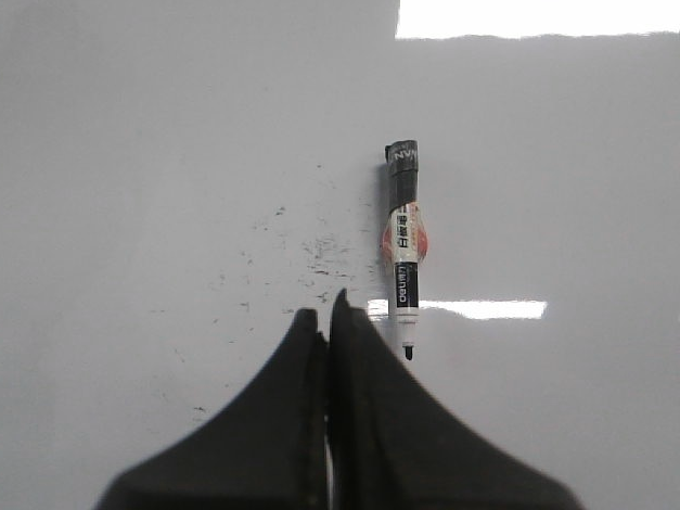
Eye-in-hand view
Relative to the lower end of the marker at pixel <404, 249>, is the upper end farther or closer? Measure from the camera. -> Farther
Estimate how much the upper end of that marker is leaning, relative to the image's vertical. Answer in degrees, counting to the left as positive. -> 1
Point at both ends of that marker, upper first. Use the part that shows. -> <402, 140> and <407, 359>
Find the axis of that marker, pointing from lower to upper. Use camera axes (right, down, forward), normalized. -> [0.01, -0.99, 0.17]
